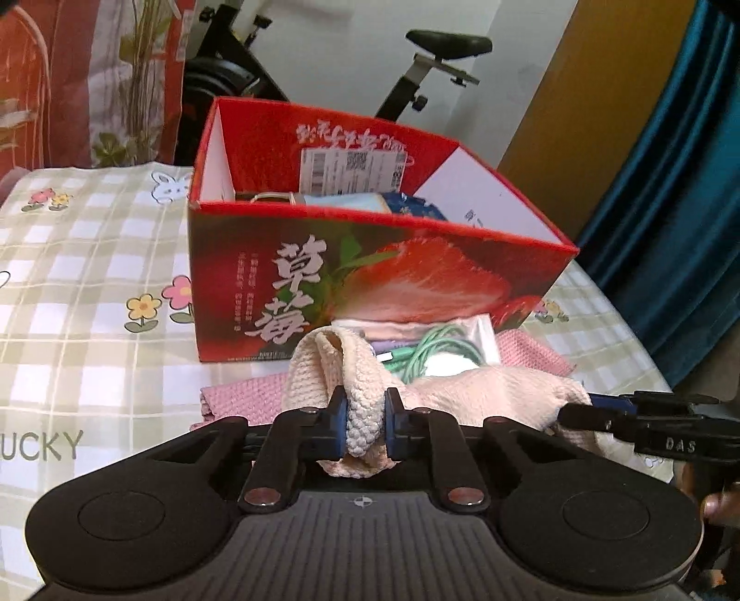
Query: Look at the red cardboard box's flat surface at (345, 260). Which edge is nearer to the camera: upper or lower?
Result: Upper
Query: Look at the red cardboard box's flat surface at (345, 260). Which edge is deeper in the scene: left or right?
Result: Right
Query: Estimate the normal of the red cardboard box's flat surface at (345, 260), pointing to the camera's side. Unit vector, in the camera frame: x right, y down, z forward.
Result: [0.30, 0.71, -0.63]
